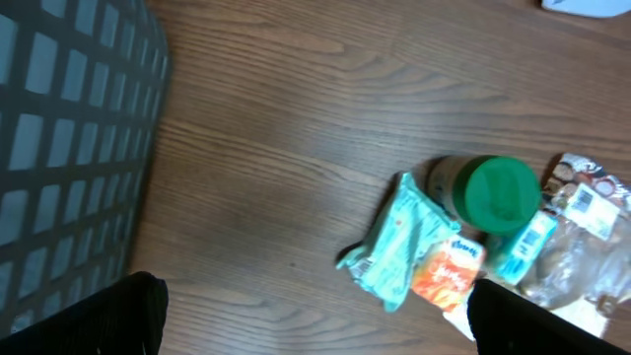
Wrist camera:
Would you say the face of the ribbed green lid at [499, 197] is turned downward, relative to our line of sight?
yes
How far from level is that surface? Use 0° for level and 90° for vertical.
1 degree
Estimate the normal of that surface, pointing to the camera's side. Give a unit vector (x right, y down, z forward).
[0.03, 0.07, -1.00]
